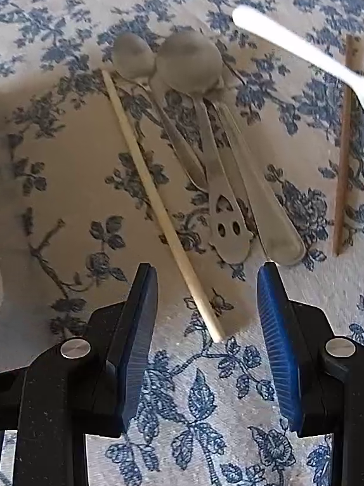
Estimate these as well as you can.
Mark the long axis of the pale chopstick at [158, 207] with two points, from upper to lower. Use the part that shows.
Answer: [102, 69] and [220, 342]
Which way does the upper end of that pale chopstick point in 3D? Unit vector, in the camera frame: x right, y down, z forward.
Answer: [-0.37, -0.81, 0.46]
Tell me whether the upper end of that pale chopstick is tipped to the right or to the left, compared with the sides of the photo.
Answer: To the left.
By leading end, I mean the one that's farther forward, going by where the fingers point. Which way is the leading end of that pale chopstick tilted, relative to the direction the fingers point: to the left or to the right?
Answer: To the left.
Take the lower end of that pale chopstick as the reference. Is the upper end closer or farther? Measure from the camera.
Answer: Farther.
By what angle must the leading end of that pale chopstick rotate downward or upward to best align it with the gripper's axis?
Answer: Turn it 37 deg downward.
